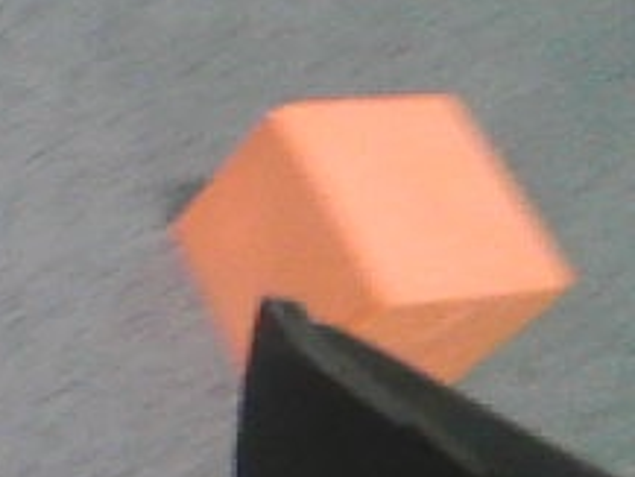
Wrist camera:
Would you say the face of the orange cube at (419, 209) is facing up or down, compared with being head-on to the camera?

up

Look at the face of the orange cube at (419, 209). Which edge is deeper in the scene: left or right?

the right edge

